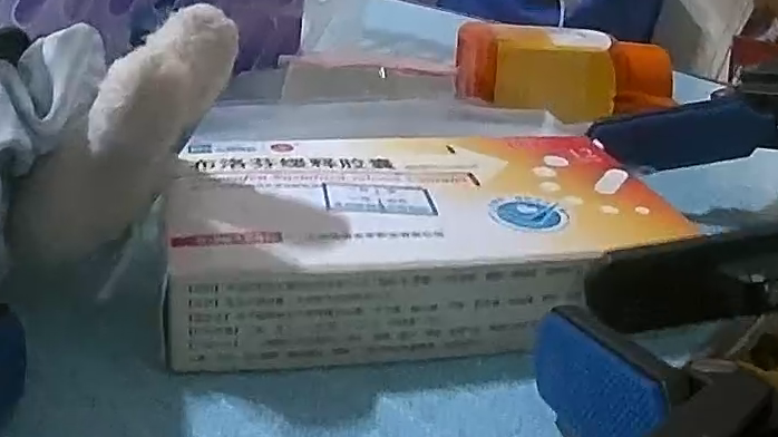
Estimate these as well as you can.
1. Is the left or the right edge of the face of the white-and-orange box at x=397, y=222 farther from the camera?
Right
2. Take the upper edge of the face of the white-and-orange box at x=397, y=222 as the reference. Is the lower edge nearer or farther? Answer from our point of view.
Nearer
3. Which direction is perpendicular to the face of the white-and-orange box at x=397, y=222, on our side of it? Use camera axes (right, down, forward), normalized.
[0.10, -0.88, -0.47]
